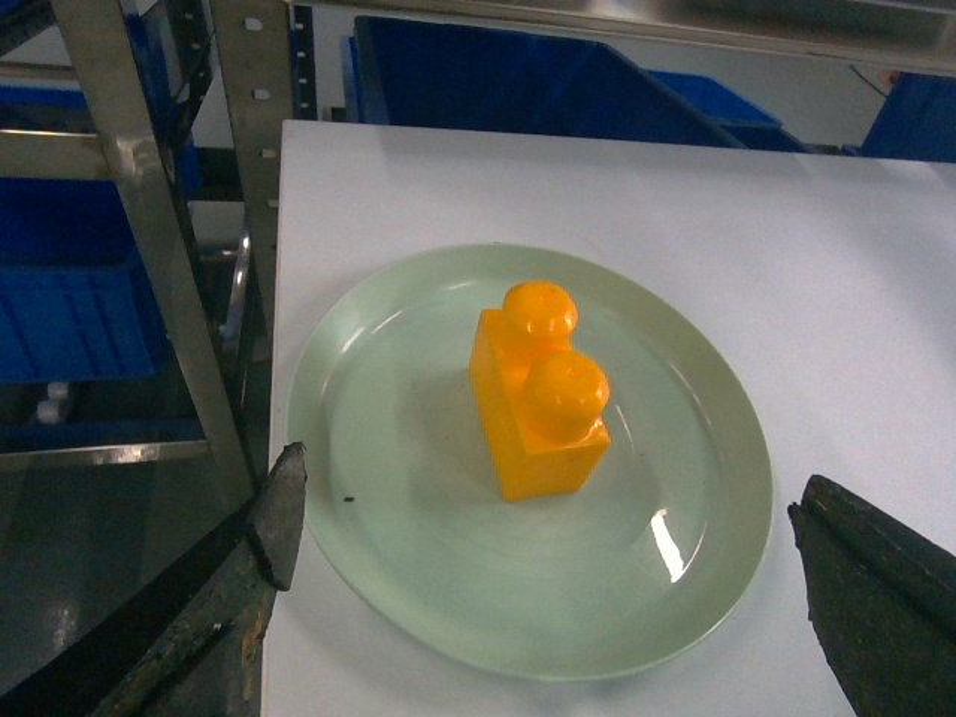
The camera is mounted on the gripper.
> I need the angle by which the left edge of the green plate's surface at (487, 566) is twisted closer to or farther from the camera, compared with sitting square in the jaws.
12° closer
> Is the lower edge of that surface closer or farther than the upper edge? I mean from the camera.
closer
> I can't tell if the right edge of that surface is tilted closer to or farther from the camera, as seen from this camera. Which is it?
farther
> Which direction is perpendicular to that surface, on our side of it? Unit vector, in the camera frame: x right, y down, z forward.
x=0.16, y=-0.62, z=-0.77
